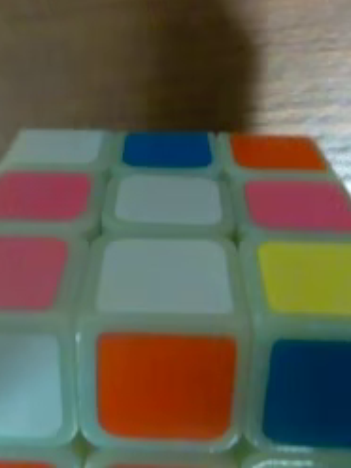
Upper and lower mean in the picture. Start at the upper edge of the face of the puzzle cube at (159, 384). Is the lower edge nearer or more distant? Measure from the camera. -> More distant.
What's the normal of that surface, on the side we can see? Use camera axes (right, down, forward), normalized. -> [0.01, 0.47, -0.88]
